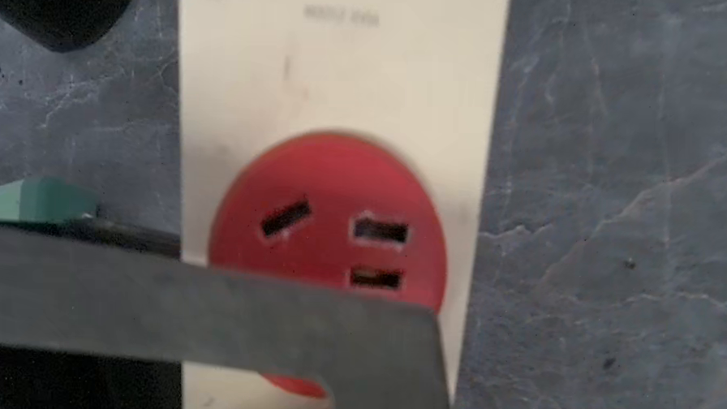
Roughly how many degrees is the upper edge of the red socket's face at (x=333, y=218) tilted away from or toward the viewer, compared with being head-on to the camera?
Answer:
0 deg
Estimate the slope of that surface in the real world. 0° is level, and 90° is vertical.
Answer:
38 deg
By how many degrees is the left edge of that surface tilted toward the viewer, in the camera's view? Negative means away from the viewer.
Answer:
3
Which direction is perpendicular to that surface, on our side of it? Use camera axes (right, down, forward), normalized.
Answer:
(0.10, -0.02, -0.99)
